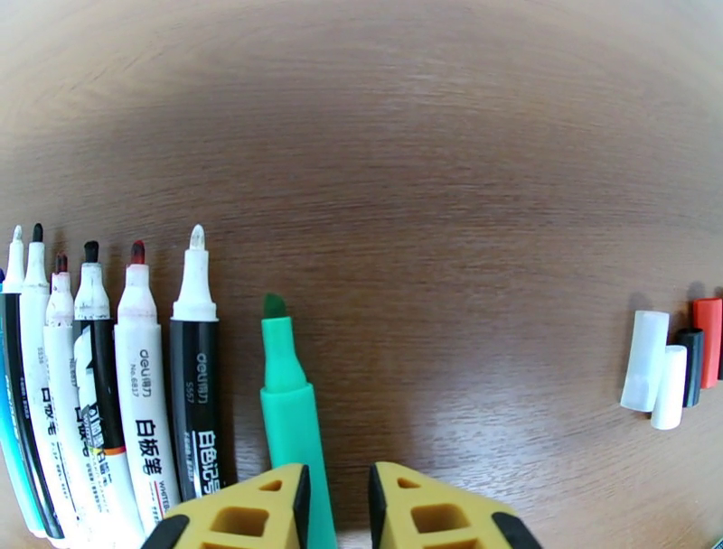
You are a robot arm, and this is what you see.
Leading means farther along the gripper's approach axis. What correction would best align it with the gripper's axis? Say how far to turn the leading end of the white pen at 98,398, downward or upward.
Turn it 57° downward.
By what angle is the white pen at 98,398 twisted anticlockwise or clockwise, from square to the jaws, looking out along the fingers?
4° anticlockwise.
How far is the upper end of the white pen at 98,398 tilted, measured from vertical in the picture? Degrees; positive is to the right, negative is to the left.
-8
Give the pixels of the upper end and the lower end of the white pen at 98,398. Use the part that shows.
93,241 and 134,548
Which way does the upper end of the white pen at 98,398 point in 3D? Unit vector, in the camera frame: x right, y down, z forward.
(-0.06, -0.99, 0.12)
